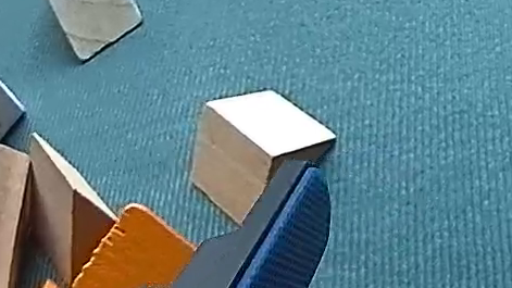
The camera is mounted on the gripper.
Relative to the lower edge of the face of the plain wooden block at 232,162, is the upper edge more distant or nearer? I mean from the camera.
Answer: Nearer
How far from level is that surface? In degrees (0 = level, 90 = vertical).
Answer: 44 degrees
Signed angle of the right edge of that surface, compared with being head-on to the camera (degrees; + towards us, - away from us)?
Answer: 49
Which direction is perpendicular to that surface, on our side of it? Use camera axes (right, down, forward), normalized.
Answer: (-0.72, 0.18, -0.68)
